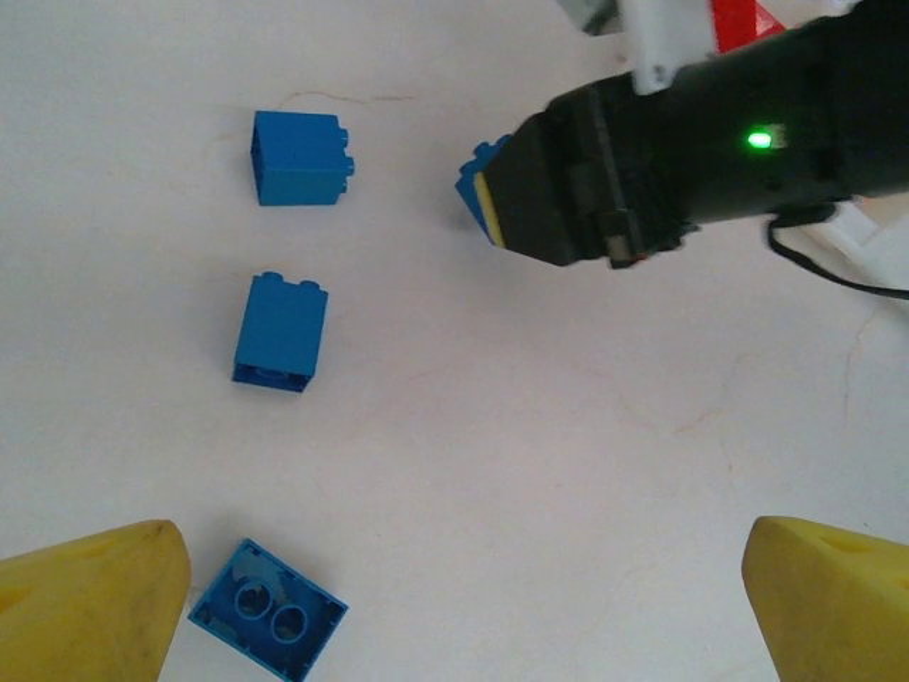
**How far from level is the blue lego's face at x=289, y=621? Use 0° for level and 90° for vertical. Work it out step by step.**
Normal (right, down, forward): (0.35, -0.35, -0.87)
Up: (0.39, -0.30, -0.87)
Result: 4°.

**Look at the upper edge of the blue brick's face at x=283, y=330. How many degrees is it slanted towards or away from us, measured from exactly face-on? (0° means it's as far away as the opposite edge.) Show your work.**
Normal (right, down, forward): (0.40, -0.30, -0.87)
Result: Away from us by 19°.

